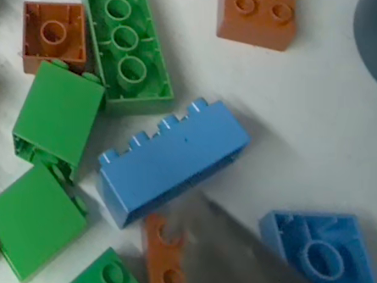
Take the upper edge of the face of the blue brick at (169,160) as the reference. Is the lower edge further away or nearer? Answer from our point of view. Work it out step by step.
Normal (right, down, forward): x=0.19, y=-0.33, z=-0.92
Result: Nearer.
